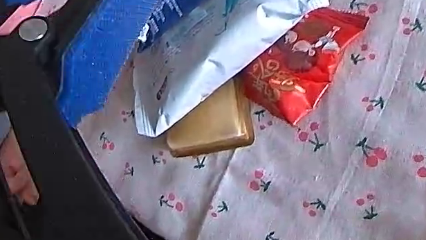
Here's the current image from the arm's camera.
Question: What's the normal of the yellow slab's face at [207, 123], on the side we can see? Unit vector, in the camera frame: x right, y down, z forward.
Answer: [-0.55, -0.16, -0.82]

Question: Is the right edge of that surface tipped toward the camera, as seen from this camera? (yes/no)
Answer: Yes.

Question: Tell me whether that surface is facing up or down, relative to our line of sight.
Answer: Up.

